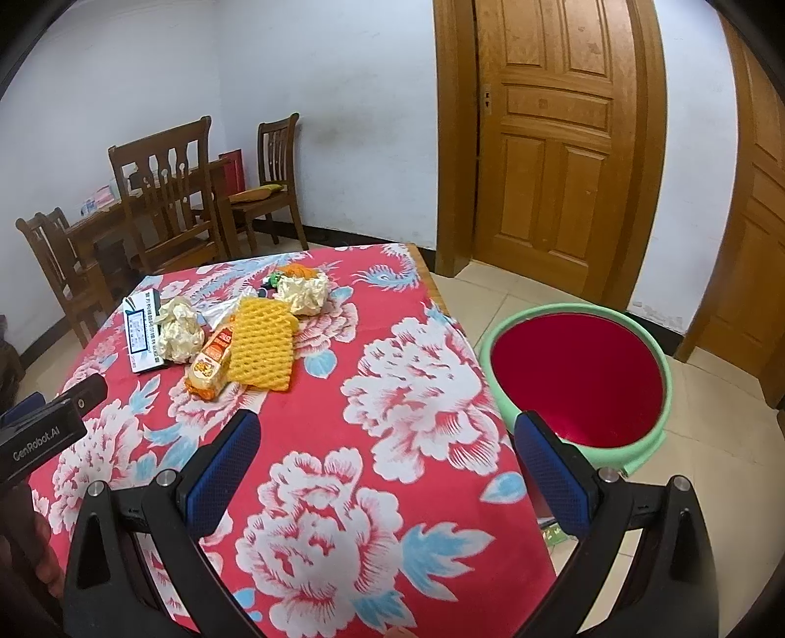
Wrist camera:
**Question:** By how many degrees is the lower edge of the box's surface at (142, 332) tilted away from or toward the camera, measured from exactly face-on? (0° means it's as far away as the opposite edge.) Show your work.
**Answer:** Normal (right, down, forward): x=0.25, y=-0.13, z=-0.96
Result: Toward the camera by 6 degrees

